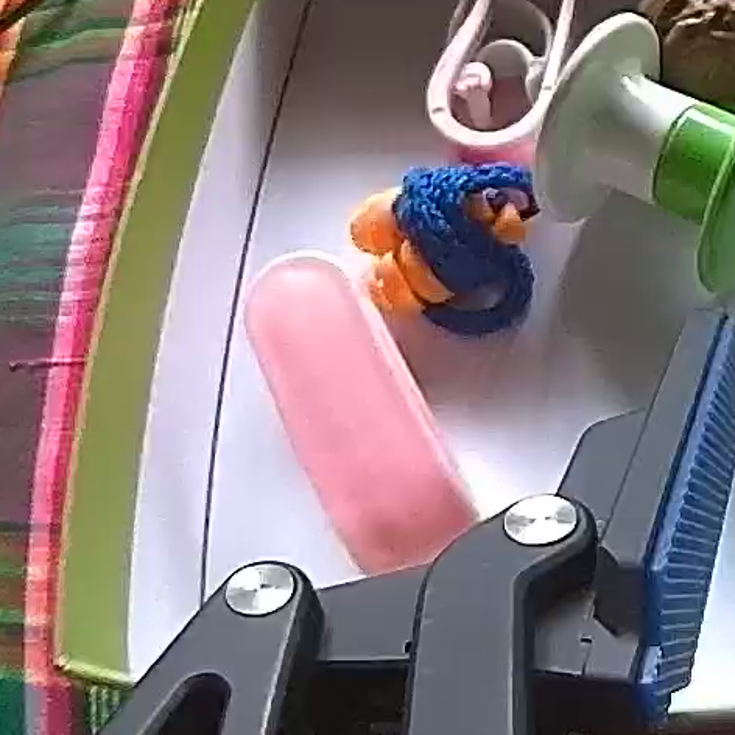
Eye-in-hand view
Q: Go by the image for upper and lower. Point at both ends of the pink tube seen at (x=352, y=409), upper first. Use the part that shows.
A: (x=287, y=254) and (x=428, y=559)
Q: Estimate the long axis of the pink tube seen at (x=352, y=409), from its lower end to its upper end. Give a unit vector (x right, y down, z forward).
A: (-0.38, -0.84, 0.38)
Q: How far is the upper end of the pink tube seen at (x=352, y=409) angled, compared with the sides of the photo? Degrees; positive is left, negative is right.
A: 25
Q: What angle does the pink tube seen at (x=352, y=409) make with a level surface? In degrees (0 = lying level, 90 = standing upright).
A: 8 degrees.
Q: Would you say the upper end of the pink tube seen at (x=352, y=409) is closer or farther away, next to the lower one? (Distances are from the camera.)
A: Farther away.
